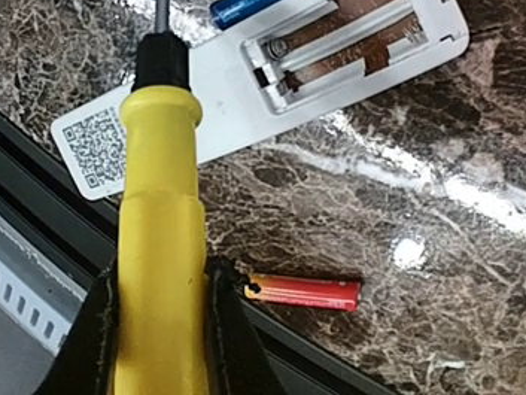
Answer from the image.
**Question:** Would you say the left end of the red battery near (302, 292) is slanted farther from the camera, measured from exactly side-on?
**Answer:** yep

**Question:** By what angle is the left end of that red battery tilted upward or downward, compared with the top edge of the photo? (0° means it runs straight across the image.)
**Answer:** 6° up

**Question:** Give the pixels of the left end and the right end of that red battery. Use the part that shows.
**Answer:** (245, 285) and (360, 297)

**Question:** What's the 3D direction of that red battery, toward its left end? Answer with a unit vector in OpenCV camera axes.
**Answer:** (-0.93, -0.06, 0.36)

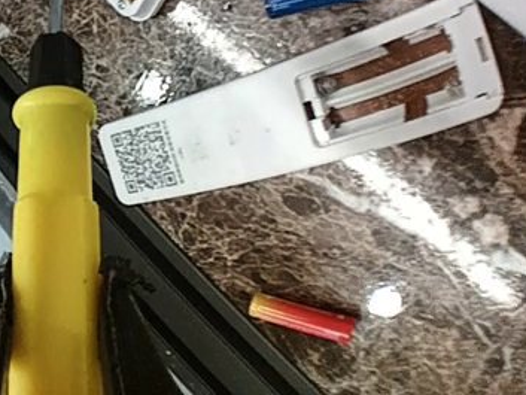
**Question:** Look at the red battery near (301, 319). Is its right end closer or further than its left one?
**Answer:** closer

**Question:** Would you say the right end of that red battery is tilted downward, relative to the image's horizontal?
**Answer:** yep

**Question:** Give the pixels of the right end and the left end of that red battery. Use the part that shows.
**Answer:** (353, 332) and (250, 304)

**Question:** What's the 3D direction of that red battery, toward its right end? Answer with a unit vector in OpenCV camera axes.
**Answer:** (0.91, 0.20, -0.35)

